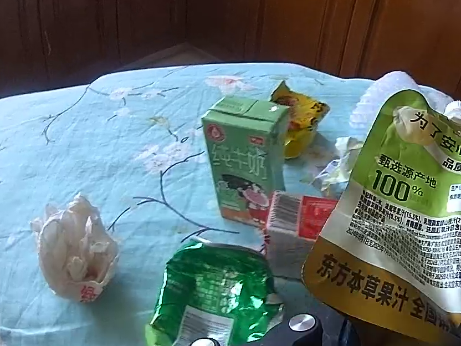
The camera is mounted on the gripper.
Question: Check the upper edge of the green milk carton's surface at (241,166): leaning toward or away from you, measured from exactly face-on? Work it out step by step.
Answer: Normal (right, down, forward): [-0.48, 0.61, -0.63]
Result: toward me

